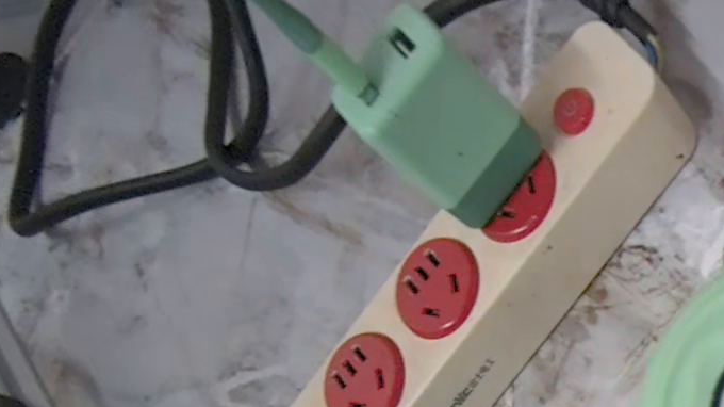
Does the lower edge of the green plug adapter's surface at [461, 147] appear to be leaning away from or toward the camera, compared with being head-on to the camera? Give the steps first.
Normal (right, down, forward): (0.34, 0.42, -0.84)
Result: Away.

